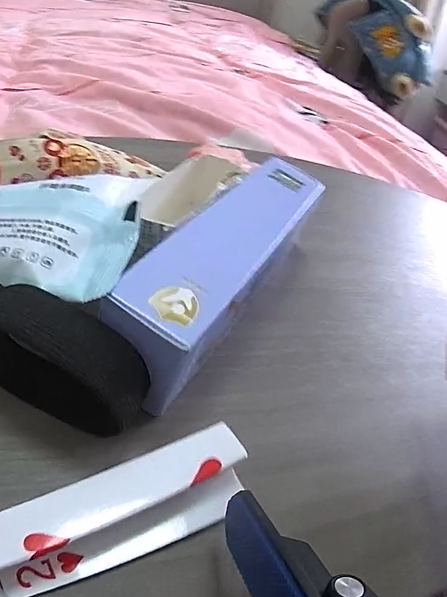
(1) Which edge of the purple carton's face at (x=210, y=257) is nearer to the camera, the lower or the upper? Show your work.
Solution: Normal (right, down, forward): x=0.33, y=-0.66, z=-0.68
Result: lower
